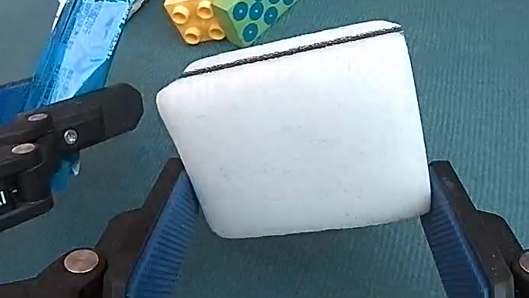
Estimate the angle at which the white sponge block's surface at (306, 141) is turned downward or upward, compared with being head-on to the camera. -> Down by 19°
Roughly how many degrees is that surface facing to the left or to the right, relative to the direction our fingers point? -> Left by 7°
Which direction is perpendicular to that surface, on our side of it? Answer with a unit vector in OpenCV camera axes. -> (-0.20, 0.34, -0.92)
